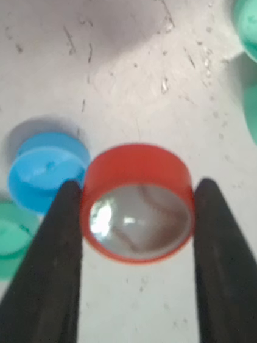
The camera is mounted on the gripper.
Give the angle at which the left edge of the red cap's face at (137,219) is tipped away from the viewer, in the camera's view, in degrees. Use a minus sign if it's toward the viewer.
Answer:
-2
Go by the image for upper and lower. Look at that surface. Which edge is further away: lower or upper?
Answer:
lower
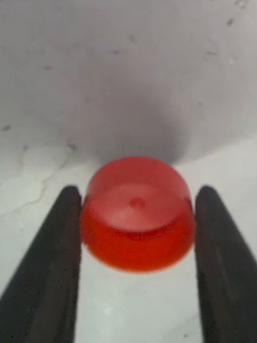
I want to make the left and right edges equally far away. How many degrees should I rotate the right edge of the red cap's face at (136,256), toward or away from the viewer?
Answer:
turn it away from the viewer by 3°
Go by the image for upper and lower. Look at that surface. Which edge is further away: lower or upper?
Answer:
lower
